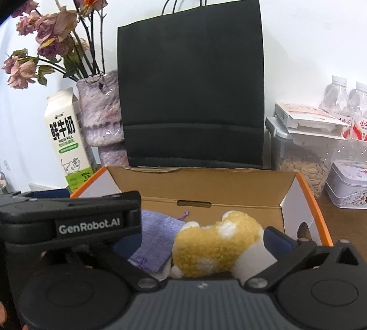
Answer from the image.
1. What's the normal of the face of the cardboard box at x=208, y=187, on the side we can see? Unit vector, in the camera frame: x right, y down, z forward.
(-0.27, 0.47, -0.84)
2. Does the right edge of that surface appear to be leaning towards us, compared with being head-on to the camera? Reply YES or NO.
YES
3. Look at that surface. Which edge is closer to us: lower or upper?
upper
